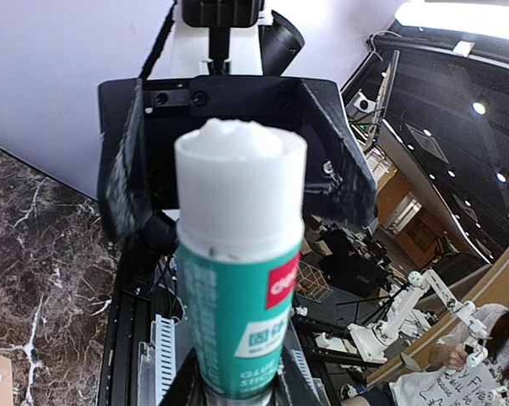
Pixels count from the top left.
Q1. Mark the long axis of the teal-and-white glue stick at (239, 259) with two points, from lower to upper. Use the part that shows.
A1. (241, 398) and (237, 119)

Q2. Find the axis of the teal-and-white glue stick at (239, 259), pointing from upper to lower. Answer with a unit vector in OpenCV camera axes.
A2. [0.00, 0.92, 0.39]

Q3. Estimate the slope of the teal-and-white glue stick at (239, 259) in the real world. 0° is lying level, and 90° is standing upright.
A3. 53 degrees

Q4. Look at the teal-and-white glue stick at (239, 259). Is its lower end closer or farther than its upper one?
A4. farther

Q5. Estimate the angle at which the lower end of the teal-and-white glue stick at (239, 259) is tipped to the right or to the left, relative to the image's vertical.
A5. right by 1 degree

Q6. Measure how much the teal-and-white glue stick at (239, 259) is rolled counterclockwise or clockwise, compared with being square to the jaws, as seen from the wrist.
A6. 0 degrees

